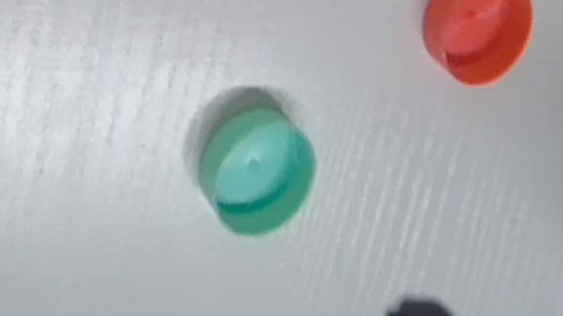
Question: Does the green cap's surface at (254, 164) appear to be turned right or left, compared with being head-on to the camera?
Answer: Right

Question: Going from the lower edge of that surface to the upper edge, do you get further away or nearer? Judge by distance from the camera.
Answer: Nearer

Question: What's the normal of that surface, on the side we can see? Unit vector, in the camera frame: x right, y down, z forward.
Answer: x=0.45, y=0.48, z=-0.75

